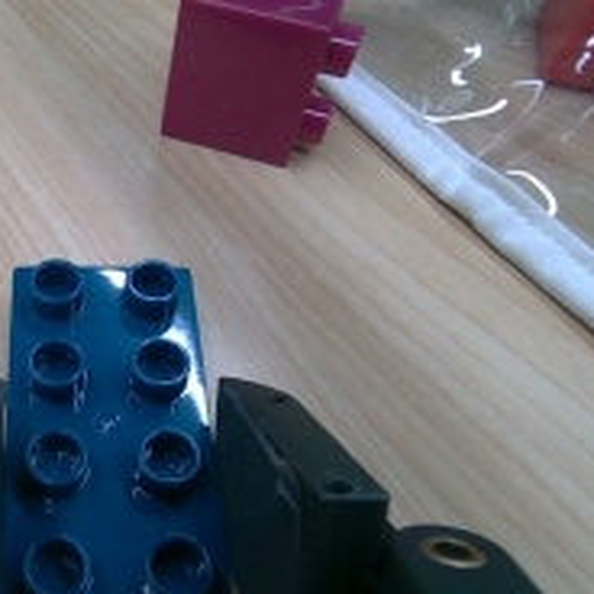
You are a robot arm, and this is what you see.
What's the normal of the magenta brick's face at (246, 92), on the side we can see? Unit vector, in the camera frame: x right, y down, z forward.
x=-0.17, y=0.71, z=-0.68
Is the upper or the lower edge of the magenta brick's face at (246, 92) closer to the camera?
The upper edge.
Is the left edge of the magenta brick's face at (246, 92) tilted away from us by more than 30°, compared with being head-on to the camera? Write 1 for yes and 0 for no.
0
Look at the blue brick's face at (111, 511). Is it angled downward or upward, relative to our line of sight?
Upward.
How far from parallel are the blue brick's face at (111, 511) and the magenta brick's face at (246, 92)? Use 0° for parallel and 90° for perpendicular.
90°.
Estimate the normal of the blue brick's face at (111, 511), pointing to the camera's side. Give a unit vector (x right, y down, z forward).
x=0.24, y=-0.63, z=-0.74
